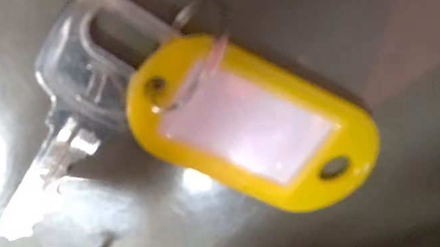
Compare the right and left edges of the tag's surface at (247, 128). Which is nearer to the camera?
left
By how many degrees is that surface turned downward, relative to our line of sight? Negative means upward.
26
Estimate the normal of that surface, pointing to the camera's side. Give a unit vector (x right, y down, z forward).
[0.25, 0.41, -0.88]
